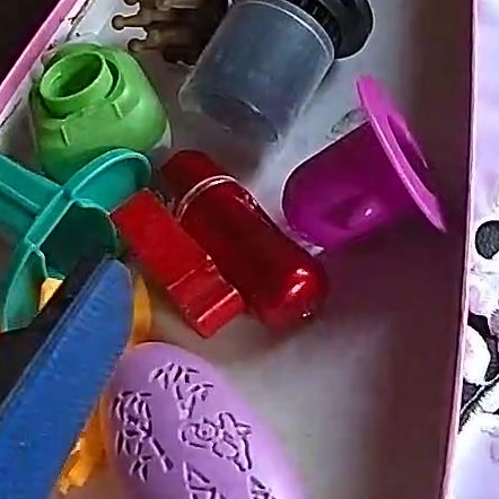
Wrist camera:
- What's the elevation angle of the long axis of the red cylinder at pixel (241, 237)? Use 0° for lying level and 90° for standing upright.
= 7 degrees
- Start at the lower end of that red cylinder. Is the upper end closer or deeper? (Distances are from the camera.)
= deeper
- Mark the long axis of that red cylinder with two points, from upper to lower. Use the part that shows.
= (171, 156) and (312, 316)
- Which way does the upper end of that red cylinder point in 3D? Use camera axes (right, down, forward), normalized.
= (-0.58, -0.66, 0.48)
